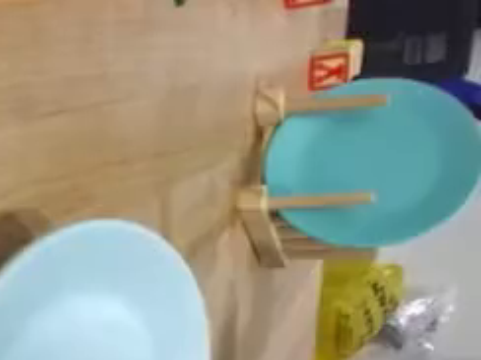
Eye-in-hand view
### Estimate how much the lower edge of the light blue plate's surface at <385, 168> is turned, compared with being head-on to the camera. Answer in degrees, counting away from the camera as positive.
-24

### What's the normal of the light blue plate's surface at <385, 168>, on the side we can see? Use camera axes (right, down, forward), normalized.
[-0.09, -0.40, -0.91]

